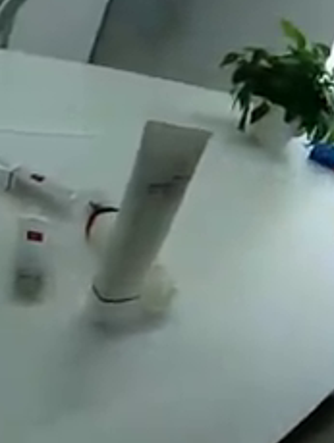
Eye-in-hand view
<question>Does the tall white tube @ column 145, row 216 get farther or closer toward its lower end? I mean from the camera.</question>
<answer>Farther.</answer>
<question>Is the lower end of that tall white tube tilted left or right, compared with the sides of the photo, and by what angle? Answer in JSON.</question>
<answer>{"direction": "left", "degrees": 22}</answer>
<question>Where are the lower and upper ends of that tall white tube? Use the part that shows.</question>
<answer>column 106, row 309 and column 184, row 121</answer>
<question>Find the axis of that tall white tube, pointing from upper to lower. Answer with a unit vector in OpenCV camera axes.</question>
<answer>x=-0.36, y=0.82, z=0.44</answer>
